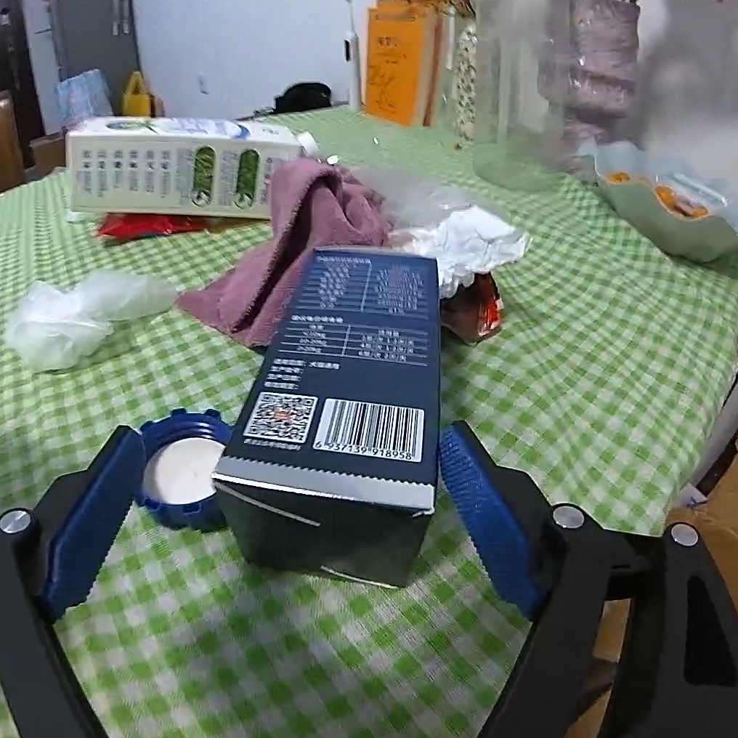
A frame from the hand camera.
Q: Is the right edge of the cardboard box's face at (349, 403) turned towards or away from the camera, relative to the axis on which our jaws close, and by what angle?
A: towards by 4 deg
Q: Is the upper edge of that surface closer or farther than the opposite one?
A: farther
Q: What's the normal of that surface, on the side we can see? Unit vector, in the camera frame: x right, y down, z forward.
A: x=0.04, y=-0.72, z=-0.69
